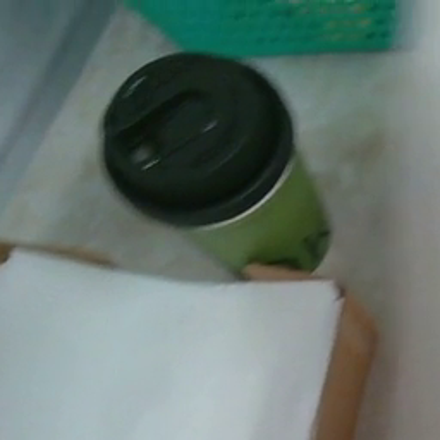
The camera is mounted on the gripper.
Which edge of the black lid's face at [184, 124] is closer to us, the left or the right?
The right edge.
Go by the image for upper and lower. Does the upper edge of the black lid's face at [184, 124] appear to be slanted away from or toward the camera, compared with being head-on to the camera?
Away from the camera.
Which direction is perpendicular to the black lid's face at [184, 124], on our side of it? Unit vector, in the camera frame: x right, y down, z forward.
(-0.40, -0.46, -0.79)
